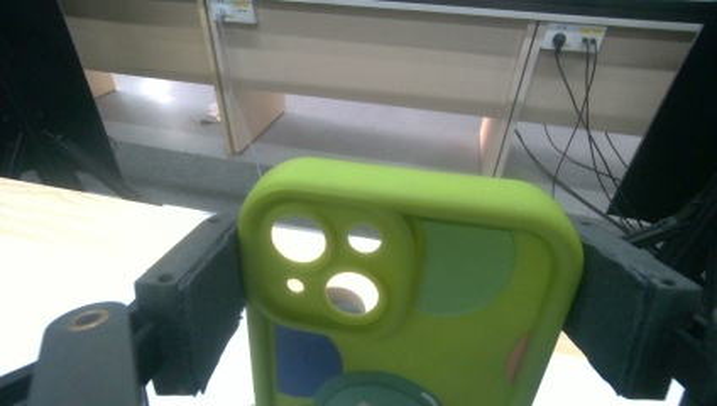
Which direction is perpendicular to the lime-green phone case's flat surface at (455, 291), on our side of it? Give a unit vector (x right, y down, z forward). x=-0.11, y=0.32, z=-0.94
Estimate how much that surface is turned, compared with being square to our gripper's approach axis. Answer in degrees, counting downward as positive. 1
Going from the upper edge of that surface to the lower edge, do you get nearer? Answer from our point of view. No
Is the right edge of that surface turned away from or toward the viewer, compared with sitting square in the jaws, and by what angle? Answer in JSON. {"direction": "toward", "degrees": 7}
